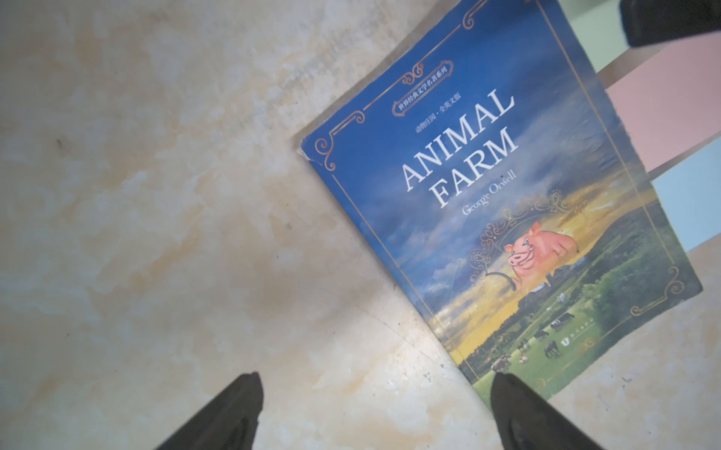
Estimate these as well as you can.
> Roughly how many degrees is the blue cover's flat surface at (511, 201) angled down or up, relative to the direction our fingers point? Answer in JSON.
{"direction": "up", "degrees": 21}
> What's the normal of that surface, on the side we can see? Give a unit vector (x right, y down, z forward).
(0.07, 0.09, -0.99)
